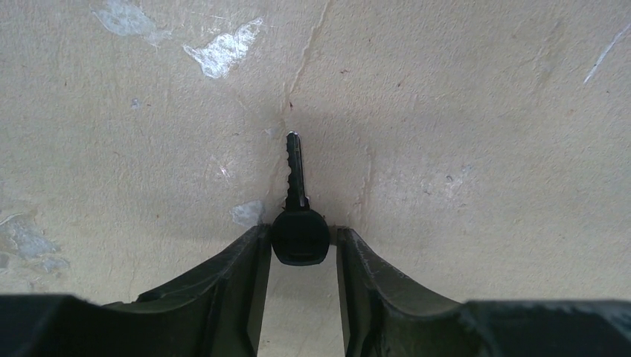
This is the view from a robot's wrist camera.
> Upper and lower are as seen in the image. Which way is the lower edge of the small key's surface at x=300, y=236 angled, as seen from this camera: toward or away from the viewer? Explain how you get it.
Normal (right, down, forward): [0.00, 0.29, -0.96]
Result: away
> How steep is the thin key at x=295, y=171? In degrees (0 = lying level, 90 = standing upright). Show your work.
Ends: upper x=293, y=131; lower x=298, y=210
Axis, lower to upper (right, down, forward): [-0.04, -0.94, -0.33]
Up: [-0.03, 0.40, -0.92]
Result: 4°
